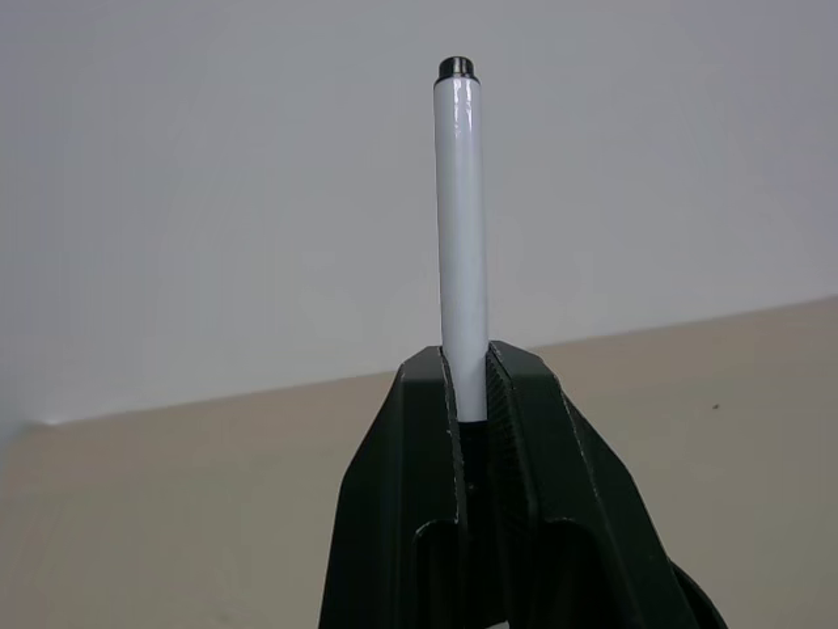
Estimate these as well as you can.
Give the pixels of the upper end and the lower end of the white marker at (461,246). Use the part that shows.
(455,57) and (467,421)
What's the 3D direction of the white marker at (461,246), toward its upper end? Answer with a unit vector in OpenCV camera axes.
x=-0.02, y=-0.99, z=0.12
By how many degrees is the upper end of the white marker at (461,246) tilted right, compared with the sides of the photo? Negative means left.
-2
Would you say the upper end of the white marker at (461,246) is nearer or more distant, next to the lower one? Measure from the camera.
more distant
